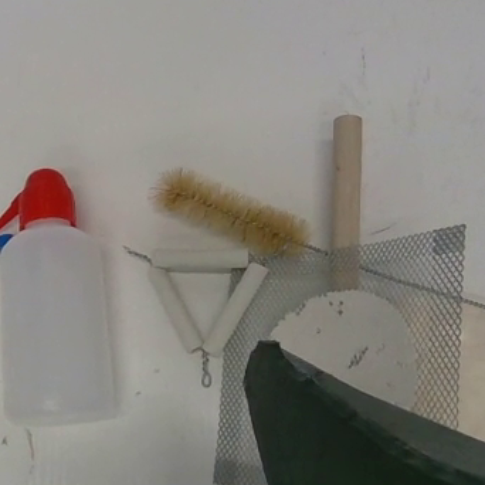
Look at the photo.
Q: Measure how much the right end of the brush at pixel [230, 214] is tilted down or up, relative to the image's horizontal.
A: 25° down
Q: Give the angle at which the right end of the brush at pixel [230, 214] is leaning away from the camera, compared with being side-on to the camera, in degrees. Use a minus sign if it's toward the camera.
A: -17
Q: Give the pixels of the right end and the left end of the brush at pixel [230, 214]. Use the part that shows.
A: [304, 248] and [158, 181]
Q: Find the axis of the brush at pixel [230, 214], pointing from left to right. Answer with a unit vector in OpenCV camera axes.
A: [0.87, 0.43, -0.25]
